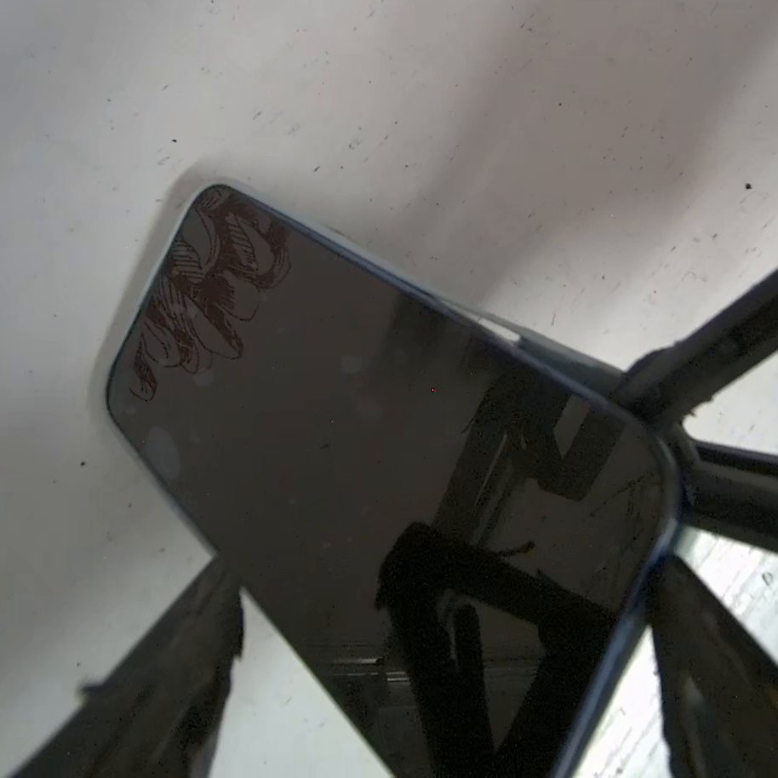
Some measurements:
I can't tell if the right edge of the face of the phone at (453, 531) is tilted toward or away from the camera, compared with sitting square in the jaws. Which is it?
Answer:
Toward the camera.
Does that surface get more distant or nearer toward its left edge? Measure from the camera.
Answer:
More distant.
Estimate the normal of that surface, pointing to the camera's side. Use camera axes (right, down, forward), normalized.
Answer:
(-0.52, 0.00, -0.85)
